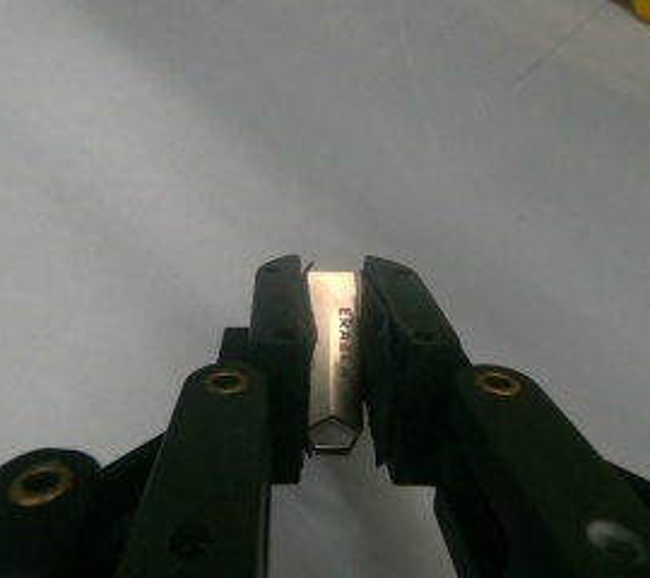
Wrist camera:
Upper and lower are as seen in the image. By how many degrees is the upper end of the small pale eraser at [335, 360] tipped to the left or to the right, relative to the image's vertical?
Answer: Left by 1°
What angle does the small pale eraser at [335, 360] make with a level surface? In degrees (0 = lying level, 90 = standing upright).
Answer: 7°
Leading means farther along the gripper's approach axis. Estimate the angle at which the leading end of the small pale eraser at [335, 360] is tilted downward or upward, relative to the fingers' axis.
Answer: Up by 50°
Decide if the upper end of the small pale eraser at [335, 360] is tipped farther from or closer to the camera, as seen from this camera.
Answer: Farther
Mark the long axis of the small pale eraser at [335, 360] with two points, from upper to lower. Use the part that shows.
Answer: [333, 270] and [337, 453]
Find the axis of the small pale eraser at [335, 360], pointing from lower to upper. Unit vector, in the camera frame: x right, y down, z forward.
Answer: x=-0.01, y=-0.92, z=0.38
